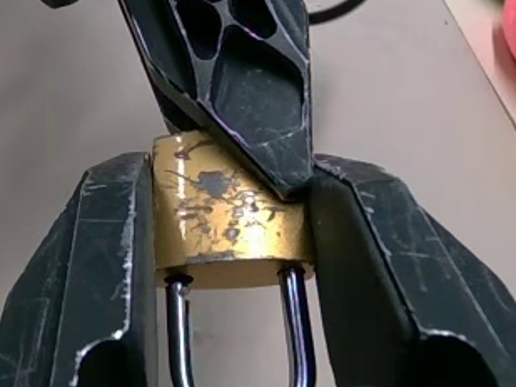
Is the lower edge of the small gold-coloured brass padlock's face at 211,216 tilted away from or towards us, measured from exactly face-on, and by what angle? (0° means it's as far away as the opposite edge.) 25 degrees towards
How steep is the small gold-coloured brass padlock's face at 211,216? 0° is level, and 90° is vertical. 25 degrees
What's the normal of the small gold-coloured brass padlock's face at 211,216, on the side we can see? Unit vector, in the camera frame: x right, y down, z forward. x=0.03, y=-0.46, z=-0.89
